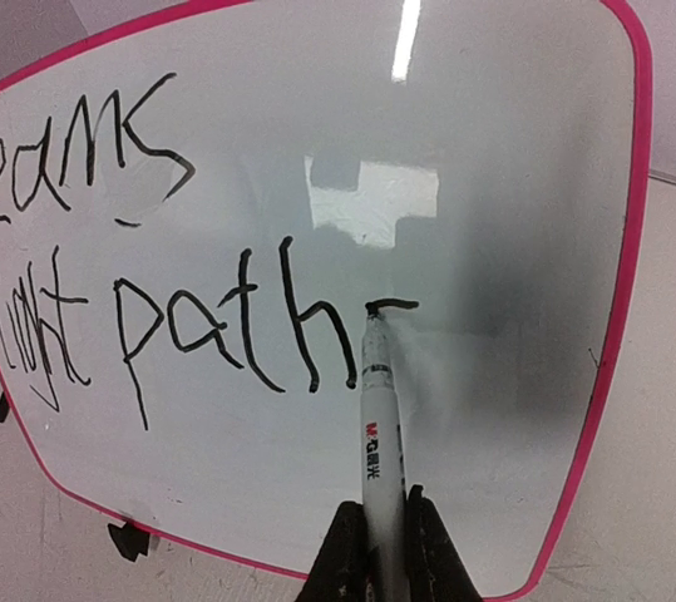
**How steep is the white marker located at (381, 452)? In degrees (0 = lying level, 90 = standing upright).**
19°

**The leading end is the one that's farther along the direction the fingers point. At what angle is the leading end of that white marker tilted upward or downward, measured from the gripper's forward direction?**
12° upward

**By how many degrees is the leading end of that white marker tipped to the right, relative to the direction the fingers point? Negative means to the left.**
-3

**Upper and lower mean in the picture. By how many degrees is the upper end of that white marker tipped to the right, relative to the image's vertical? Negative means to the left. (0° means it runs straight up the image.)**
-3

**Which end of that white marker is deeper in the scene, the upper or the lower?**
the upper end

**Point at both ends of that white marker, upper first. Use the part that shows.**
(374, 303) and (389, 601)

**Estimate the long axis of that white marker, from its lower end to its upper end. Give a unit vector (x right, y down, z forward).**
x=0.04, y=-0.62, z=0.79

